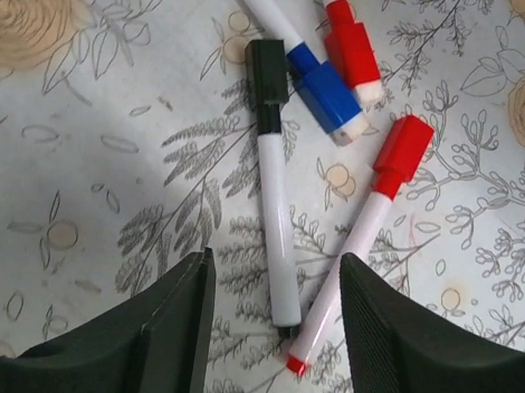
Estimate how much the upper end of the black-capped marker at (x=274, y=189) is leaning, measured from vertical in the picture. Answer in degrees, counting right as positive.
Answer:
-5
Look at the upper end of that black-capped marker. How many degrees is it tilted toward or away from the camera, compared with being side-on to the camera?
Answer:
Away by 2°
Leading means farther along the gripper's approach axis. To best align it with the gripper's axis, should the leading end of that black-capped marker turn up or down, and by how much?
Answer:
Turn it down by 40°
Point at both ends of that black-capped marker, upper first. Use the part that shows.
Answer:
(x=261, y=39) and (x=288, y=338)
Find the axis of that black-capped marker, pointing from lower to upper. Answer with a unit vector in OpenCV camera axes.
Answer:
[-0.09, -1.00, 0.01]
